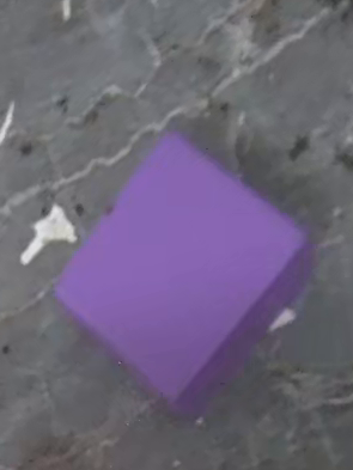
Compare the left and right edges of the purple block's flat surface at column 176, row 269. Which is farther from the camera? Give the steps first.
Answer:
Normal (right, down, forward): (-0.22, -0.39, -0.89)
Result: The left edge.
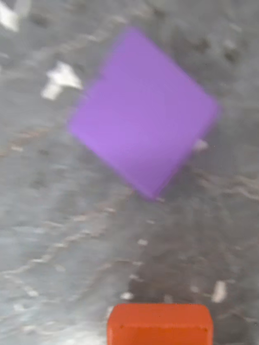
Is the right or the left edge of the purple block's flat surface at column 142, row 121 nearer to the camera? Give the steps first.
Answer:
Normal (right, down, forward): (-0.19, -0.07, -0.98)
Result: The right edge.
